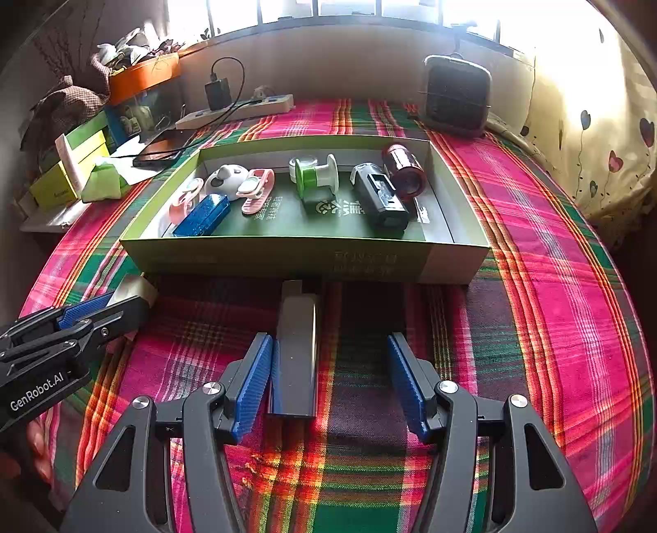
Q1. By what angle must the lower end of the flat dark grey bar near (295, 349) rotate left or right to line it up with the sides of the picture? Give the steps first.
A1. Ends: lower (291, 418); upper (300, 280)
Result: turn it right by 4 deg

